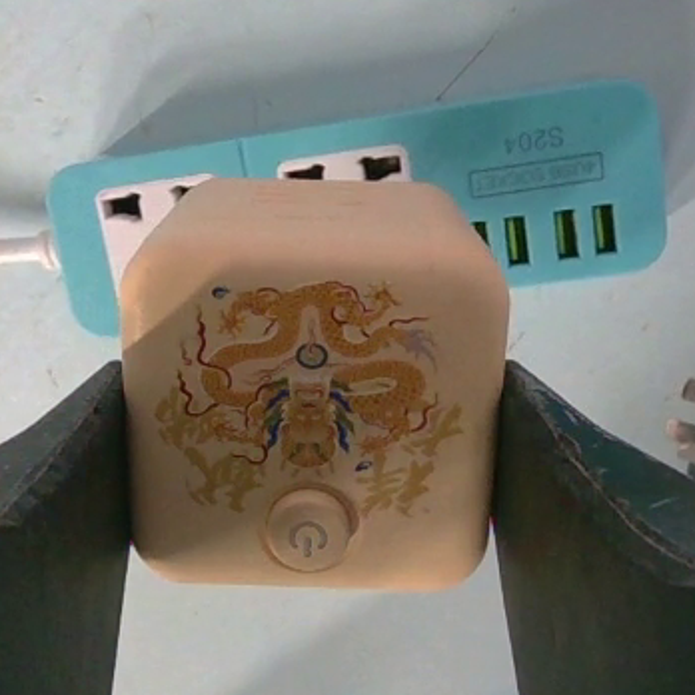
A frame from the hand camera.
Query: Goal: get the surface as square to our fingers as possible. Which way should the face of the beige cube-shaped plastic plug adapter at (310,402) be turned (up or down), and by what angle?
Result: turn it 37° down
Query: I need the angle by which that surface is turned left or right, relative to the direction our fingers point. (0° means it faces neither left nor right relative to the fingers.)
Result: 1° right
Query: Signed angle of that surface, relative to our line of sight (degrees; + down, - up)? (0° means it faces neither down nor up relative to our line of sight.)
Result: 22
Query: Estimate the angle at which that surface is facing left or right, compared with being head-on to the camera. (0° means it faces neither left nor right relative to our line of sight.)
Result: 0°
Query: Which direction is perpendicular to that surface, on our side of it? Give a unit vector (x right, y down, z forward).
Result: [0.04, 0.32, -0.95]
